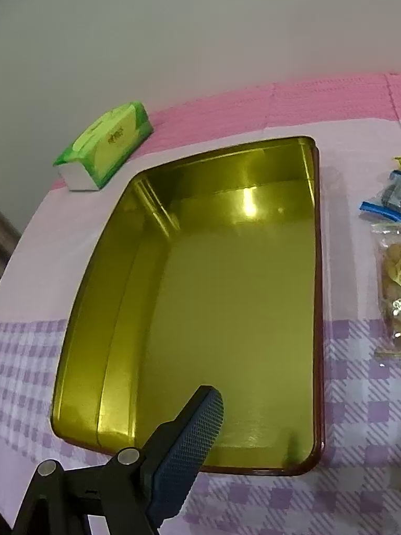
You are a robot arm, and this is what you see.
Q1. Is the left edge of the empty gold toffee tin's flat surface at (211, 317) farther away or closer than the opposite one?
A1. farther away

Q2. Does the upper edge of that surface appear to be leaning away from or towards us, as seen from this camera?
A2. away

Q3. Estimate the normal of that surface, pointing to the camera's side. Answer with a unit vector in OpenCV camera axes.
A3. x=-0.41, y=-0.57, z=-0.71

